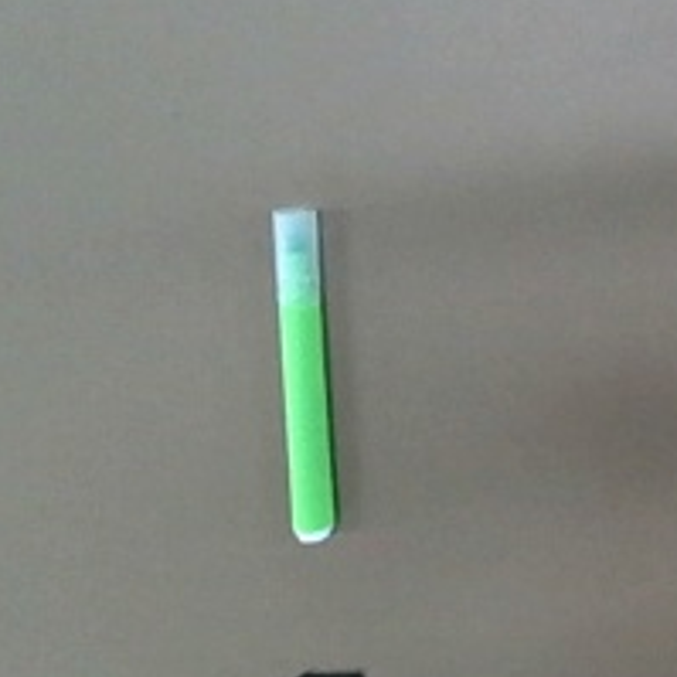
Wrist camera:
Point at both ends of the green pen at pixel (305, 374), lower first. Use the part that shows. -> (315, 543) and (297, 208)
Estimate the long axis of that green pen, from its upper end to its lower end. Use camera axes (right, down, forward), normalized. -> x=0.06, y=0.96, z=0.27
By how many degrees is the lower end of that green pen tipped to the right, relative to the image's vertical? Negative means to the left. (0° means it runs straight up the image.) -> 3
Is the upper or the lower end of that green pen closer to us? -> Upper
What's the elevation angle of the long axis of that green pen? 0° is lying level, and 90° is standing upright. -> 1 deg
